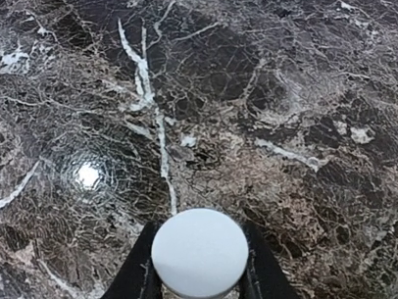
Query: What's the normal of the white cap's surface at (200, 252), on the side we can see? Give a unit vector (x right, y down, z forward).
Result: x=-0.07, y=-0.49, z=-0.87
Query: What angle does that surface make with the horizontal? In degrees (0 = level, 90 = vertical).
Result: 11 deg.
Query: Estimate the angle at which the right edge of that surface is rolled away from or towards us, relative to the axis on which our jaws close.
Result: Towards by 4 deg.
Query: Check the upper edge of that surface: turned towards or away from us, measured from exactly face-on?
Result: Away.
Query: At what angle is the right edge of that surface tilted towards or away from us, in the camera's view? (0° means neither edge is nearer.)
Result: Towards by 4 deg.
